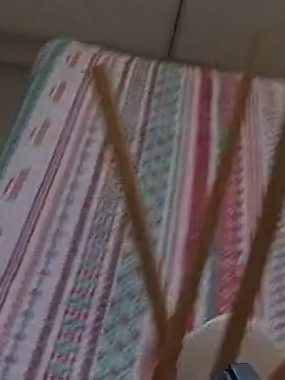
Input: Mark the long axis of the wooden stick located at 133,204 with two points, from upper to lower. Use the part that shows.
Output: 96,63 and 167,345
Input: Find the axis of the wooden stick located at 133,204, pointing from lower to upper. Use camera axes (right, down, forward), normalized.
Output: [-0.24, -0.96, -0.12]
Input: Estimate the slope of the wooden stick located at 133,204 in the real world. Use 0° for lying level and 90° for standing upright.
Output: 49°
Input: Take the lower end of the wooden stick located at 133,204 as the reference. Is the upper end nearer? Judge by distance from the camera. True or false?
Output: true
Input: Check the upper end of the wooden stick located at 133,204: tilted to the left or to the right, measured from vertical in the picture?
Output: to the left
